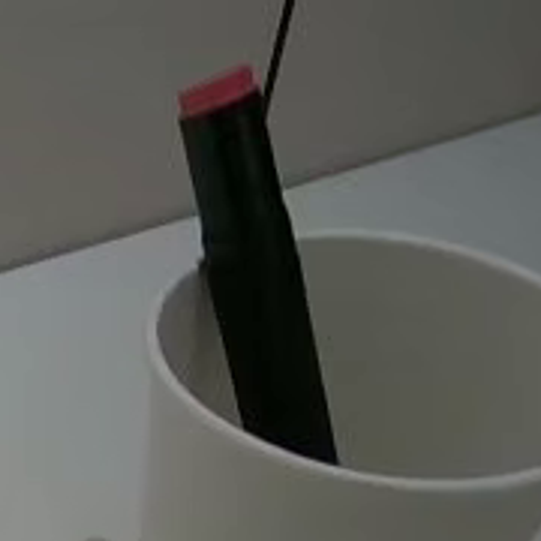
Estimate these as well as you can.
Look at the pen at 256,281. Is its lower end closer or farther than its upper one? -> farther
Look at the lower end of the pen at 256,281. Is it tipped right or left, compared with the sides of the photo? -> right
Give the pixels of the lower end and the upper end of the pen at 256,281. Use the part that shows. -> 299,470 and 210,79
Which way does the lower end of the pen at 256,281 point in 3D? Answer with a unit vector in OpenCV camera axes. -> (0.26, 0.94, 0.21)
